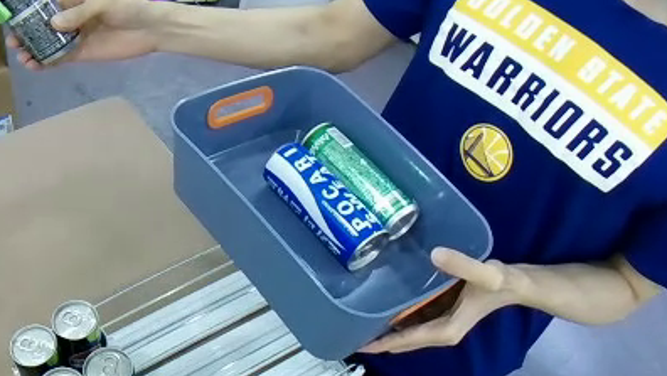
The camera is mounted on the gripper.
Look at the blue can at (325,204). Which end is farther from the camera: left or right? left
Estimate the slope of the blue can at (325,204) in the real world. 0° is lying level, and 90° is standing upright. 0 degrees
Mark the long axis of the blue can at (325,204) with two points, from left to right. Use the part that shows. (271,156) and (377,254)
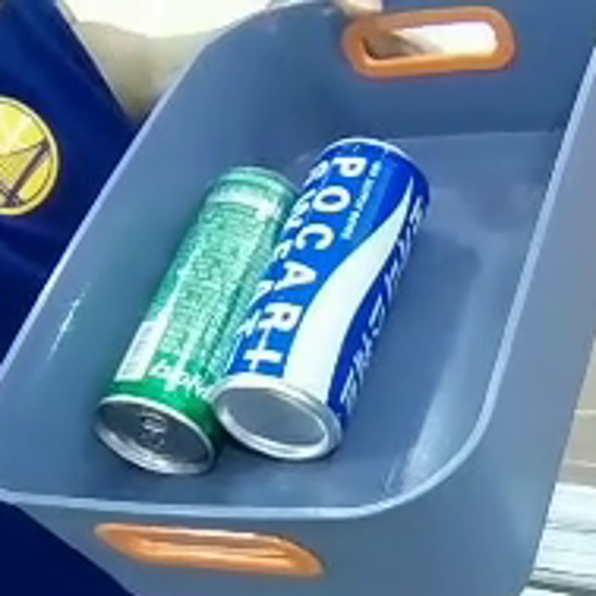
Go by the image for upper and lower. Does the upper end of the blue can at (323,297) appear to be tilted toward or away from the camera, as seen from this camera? away
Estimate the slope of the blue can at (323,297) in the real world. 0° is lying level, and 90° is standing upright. 3 degrees
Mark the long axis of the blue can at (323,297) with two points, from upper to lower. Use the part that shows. (386,143) and (264,453)
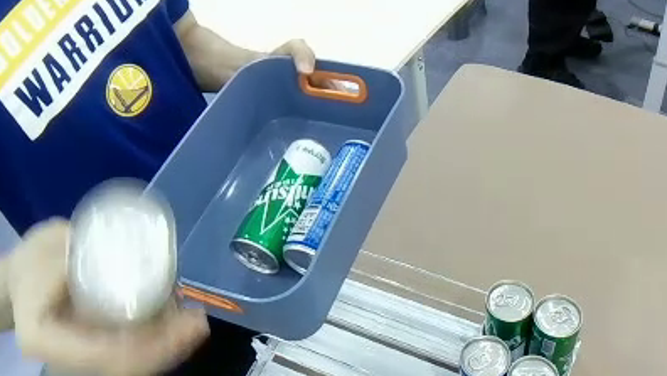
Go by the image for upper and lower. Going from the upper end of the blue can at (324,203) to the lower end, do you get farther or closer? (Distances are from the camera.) closer
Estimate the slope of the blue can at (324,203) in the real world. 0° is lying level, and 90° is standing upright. 0 degrees
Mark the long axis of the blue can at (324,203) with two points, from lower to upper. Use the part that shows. (290,267) and (360,139)
